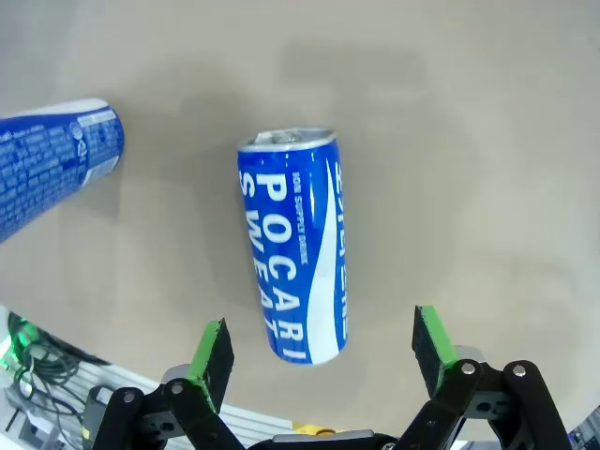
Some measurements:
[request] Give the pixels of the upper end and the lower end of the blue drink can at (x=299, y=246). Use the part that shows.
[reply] (x=292, y=128) and (x=306, y=364)
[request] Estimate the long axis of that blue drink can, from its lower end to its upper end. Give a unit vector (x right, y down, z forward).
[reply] [-0.05, -0.92, -0.39]
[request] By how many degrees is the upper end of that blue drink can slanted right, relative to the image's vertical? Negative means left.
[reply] -4
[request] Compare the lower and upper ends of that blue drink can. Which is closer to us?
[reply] the upper end
